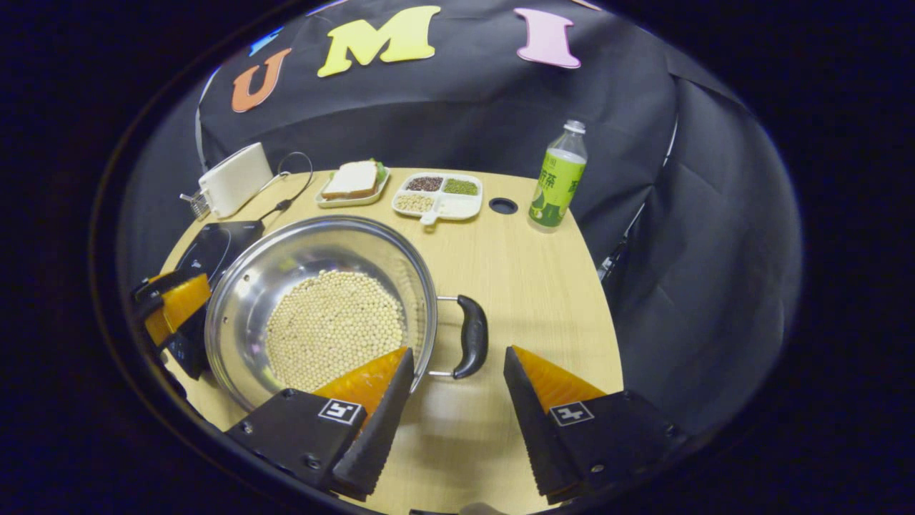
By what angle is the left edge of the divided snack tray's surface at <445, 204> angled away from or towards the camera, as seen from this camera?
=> Towards the camera by 2 degrees.
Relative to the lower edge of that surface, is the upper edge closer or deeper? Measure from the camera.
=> Deeper.
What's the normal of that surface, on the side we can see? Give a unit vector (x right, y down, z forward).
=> (0.05, -0.65, -0.76)
